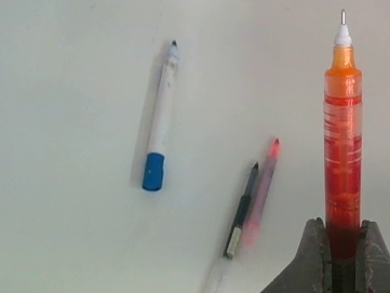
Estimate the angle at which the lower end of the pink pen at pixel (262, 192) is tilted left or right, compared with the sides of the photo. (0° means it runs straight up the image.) 16° left
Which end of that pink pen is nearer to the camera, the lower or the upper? lower
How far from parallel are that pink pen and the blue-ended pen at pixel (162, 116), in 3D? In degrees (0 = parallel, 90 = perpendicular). 13°
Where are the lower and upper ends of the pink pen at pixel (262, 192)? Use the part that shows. (246, 246) and (277, 138)
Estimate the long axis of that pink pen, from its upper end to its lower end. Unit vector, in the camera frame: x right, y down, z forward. (-0.32, 0.81, -0.48)
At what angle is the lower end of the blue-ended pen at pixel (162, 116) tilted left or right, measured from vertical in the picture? 9° left
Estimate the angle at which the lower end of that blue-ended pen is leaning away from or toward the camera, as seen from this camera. 32° toward
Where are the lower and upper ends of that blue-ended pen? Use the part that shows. (150, 191) and (174, 41)
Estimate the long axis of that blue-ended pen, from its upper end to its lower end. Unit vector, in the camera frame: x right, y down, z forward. (-0.11, 0.87, -0.48)
